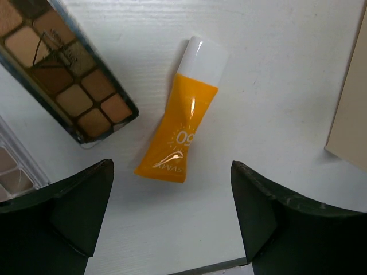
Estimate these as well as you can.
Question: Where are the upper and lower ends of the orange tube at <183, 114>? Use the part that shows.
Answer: <211, 42> and <156, 182>

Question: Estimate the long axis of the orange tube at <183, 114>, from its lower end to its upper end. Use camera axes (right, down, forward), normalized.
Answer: [0.37, -0.90, -0.25]

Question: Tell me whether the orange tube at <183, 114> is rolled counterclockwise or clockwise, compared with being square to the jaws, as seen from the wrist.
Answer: clockwise

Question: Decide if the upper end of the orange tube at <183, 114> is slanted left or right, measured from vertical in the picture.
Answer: right

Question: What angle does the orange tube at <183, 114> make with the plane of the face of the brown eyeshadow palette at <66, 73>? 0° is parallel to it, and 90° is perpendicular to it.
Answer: 3 degrees

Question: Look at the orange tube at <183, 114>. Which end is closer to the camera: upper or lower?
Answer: upper

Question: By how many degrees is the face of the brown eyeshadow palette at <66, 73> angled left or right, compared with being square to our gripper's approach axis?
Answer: right by 16 degrees

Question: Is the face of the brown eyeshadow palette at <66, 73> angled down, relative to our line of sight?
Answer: yes

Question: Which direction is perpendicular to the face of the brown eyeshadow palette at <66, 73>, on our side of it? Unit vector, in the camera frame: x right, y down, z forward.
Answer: [0.26, 0.41, -0.88]

